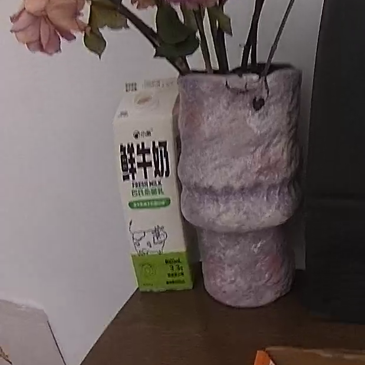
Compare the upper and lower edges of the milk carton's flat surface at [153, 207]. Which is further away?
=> the lower edge
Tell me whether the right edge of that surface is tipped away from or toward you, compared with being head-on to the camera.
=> toward me
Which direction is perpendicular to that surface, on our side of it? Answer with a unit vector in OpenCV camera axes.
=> (-0.22, 0.30, -0.93)
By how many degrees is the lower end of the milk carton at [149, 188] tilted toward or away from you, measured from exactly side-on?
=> away from me by 16 degrees
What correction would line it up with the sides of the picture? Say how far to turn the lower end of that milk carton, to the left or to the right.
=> turn it to the left by 8 degrees
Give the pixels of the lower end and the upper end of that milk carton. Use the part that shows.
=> [169, 294] and [140, 81]
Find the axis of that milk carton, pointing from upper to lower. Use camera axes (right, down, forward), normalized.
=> (0.14, 0.96, 0.26)
